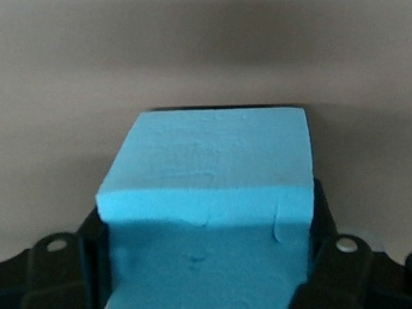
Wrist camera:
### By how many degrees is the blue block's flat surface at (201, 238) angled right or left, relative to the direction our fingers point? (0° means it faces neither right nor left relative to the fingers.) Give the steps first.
Normal (right, down, forward): (-0.10, 0.38, -0.92)
Fingers: (0.08, -0.35, 0.93)
Result: left by 1°

